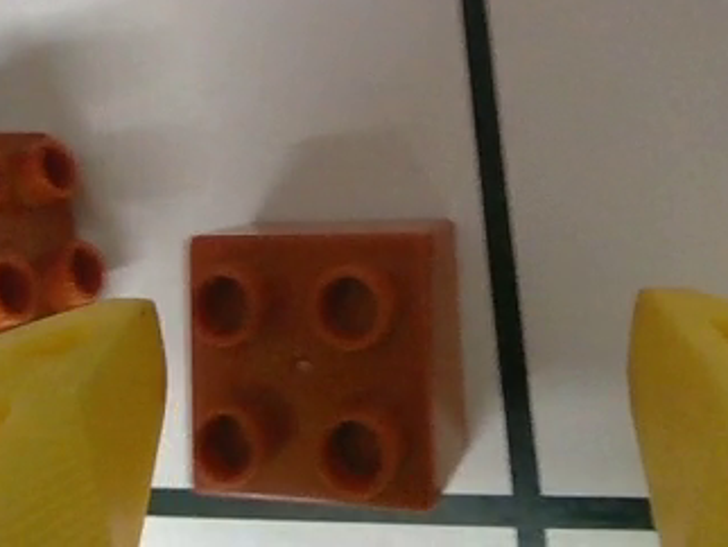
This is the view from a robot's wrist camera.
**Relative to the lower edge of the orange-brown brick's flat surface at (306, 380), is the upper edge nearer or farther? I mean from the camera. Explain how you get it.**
Normal (right, down, forward): [-0.29, 0.11, -0.95]
Result: nearer

